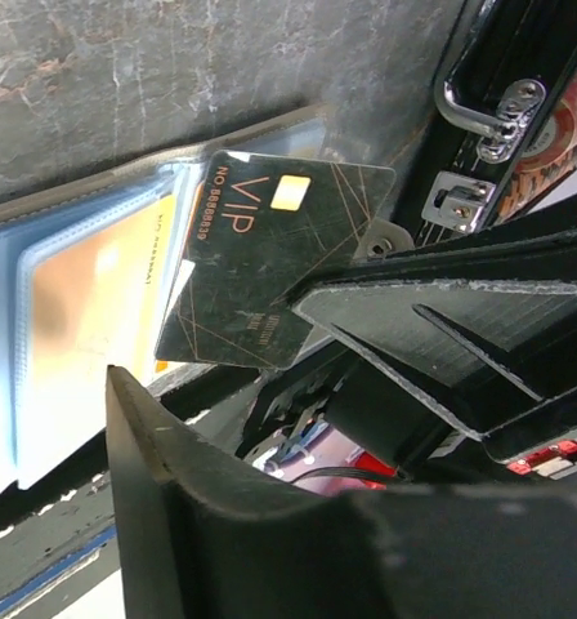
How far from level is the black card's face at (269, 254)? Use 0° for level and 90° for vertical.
42 deg
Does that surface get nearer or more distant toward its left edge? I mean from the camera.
Nearer
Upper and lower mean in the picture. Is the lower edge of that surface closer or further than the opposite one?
Further
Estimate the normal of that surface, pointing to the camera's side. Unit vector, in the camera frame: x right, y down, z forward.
[0.21, 0.63, -0.75]
